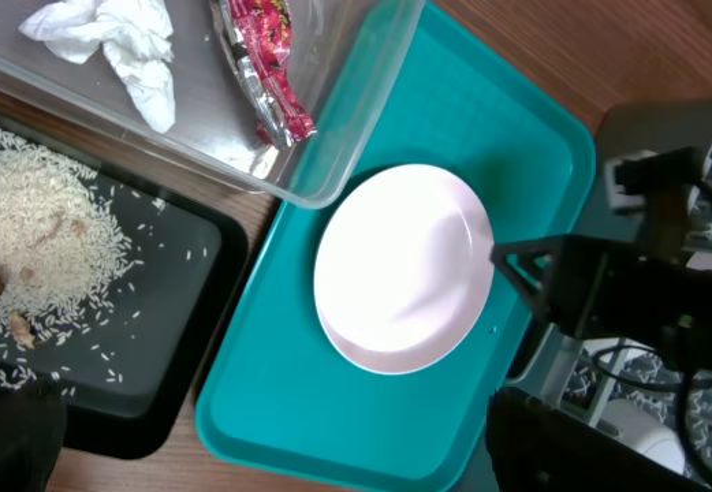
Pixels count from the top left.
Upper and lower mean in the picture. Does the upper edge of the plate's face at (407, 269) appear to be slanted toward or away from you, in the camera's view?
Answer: toward me
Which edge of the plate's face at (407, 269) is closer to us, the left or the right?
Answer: the left edge
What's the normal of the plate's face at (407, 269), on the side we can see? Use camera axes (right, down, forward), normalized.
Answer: [0.49, 0.17, -0.85]
